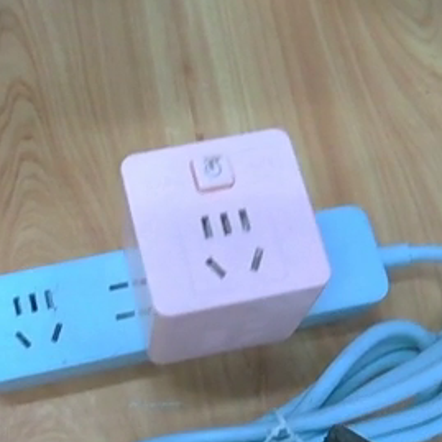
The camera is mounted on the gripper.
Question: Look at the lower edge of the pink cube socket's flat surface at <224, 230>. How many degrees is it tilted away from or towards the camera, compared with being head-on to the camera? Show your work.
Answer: Normal (right, down, forward): [0.12, -0.42, -0.90]
Result: 25° towards

